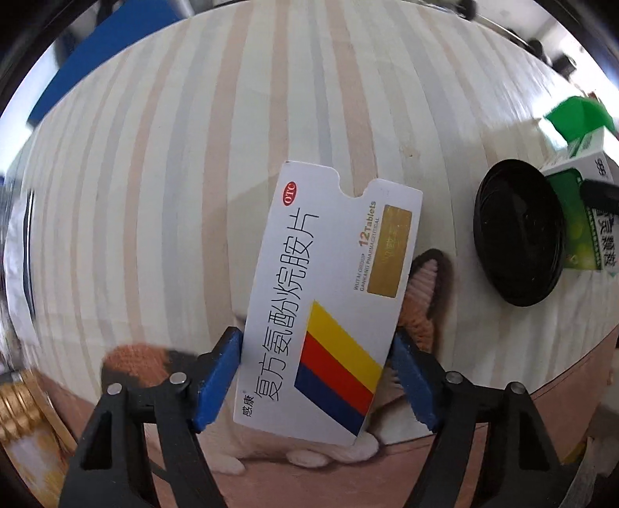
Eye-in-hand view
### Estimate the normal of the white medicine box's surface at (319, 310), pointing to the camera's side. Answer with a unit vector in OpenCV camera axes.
x=-0.06, y=-0.07, z=-1.00

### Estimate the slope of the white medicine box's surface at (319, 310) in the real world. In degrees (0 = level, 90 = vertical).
3 degrees

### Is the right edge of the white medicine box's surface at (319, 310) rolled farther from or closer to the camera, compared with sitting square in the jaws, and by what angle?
closer by 3 degrees

